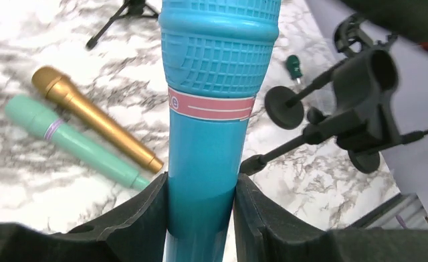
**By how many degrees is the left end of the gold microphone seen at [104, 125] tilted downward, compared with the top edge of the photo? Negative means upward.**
-39

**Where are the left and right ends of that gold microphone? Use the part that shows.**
[37, 71] and [159, 170]

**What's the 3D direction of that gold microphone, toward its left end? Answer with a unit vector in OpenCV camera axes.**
x=-0.74, y=-0.65, z=-0.15

